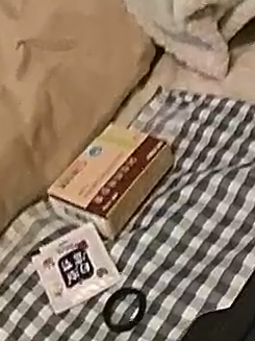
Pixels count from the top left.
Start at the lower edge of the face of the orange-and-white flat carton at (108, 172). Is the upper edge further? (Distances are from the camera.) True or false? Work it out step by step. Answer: Normal (right, down, forward): (-0.23, -0.75, -0.62)
Result: true
